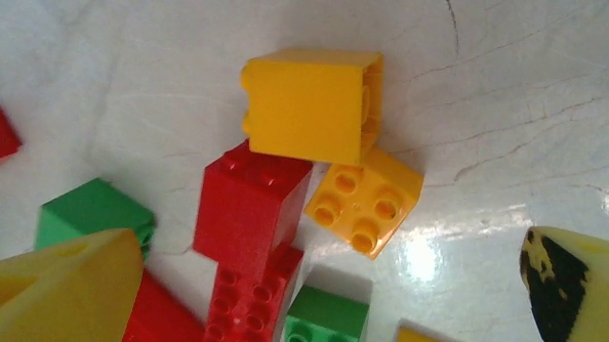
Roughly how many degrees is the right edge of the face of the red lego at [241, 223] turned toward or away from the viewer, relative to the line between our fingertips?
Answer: toward by 19 degrees
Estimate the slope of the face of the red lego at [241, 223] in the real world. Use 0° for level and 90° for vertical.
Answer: 1 degree
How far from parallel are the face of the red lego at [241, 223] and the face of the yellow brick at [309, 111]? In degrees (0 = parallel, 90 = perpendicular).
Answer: 1 degree
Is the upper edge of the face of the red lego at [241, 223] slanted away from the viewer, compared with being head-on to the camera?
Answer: no
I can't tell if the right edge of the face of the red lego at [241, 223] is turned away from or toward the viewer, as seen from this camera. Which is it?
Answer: toward
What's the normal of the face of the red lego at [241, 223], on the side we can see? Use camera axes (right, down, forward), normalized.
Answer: [-0.37, 0.39, -0.84]
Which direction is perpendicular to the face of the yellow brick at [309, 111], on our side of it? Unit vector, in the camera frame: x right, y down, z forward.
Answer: [-0.37, 0.38, -0.85]
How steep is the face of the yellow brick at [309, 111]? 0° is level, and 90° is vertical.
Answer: 1 degree
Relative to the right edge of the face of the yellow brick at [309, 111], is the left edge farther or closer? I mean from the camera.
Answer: farther
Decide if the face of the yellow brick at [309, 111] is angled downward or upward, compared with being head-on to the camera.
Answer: down
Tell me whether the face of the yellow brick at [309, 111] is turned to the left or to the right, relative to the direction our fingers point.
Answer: left
